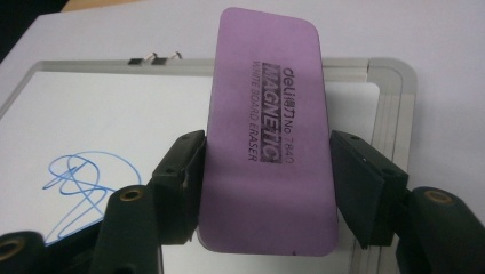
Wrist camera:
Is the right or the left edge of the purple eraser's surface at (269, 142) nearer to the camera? The left edge
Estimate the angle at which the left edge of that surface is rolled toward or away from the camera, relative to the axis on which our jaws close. Toward the camera by 5°
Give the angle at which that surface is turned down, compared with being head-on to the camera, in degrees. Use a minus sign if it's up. -19
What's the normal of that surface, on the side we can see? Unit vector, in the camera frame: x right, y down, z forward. [0.09, -0.34, -0.94]
